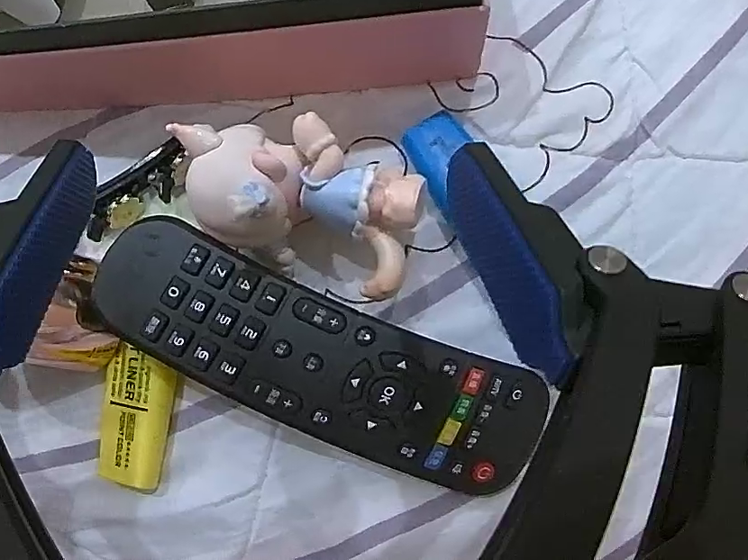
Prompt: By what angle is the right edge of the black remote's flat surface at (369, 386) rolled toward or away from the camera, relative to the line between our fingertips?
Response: 4° toward the camera

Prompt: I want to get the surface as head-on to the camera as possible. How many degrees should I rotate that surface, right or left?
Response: Turn it 6° left

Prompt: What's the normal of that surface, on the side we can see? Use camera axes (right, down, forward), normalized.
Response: (0.12, -0.08, -0.99)

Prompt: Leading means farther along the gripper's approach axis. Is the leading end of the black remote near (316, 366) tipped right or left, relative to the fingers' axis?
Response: Left

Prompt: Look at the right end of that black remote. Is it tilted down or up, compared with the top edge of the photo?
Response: Down

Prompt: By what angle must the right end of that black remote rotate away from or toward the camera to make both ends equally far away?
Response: Turn it 3° toward the camera

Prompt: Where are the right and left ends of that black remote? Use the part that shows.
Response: (538, 445) and (107, 251)

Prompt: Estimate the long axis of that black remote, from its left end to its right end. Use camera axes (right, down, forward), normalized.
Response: (0.90, 0.42, 0.06)

